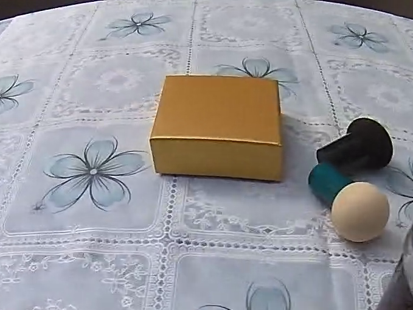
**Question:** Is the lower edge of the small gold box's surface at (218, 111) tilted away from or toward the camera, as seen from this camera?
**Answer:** Toward

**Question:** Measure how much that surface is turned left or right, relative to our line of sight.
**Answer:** Left by 2°

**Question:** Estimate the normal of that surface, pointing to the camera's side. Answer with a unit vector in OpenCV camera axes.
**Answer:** x=-0.03, y=-0.75, z=-0.67

